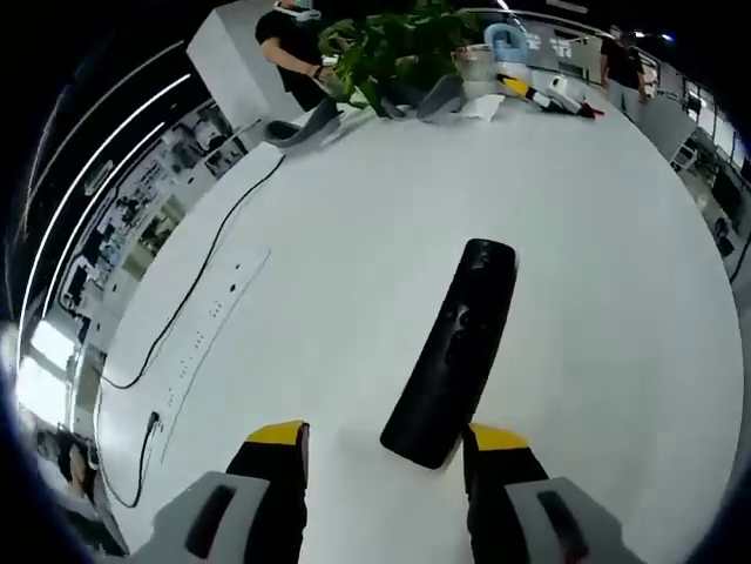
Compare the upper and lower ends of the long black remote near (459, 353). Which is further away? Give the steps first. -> Ends: lower (409, 460); upper (495, 241)
Axis, upper to lower (right, down, forward): x=-0.45, y=0.80, z=-0.39
Result: upper
